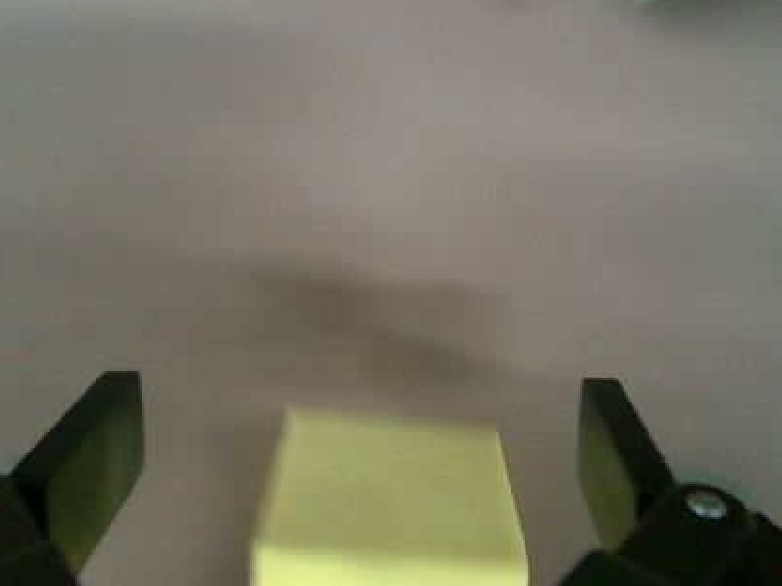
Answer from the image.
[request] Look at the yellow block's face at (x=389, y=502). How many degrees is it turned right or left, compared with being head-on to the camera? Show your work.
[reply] Normal (right, down, forward): x=0.09, y=-0.92, z=-0.39
Result: 8° right
